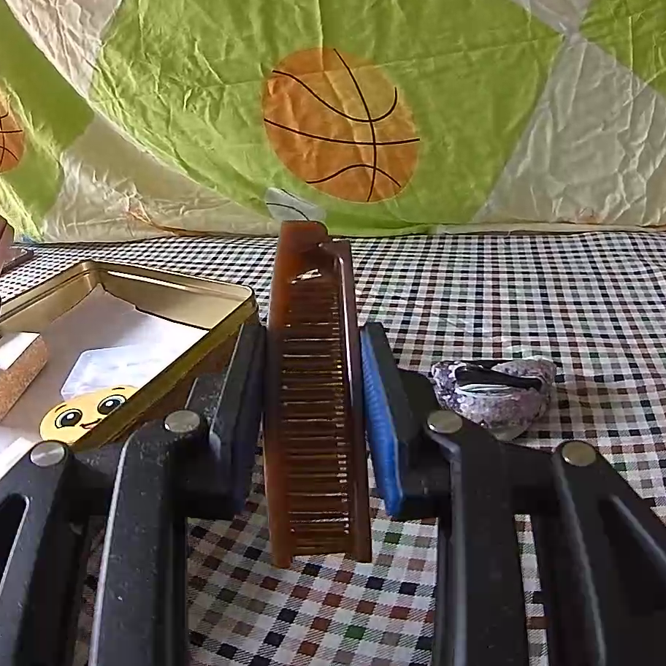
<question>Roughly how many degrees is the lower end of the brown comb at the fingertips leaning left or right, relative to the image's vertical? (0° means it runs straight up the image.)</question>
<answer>1 degree right</answer>
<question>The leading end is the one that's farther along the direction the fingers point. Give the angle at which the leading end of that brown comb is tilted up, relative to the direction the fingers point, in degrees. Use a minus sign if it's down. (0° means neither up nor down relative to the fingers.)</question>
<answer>38</answer>
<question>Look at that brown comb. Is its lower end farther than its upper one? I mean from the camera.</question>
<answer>no</answer>
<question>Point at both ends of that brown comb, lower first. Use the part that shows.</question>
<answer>(321,566) and (312,220)</answer>
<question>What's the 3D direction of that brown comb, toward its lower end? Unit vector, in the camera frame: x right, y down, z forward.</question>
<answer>[0.04, 0.92, -0.39]</answer>
